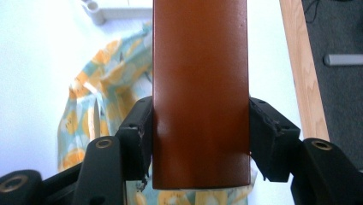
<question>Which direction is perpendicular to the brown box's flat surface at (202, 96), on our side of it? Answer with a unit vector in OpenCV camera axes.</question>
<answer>[0.01, -0.07, -1.00]</answer>
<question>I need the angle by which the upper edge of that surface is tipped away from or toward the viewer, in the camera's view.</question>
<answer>6° away</answer>
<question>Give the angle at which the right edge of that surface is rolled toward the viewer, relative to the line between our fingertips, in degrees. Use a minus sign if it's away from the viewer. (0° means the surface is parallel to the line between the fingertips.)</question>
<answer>0</answer>
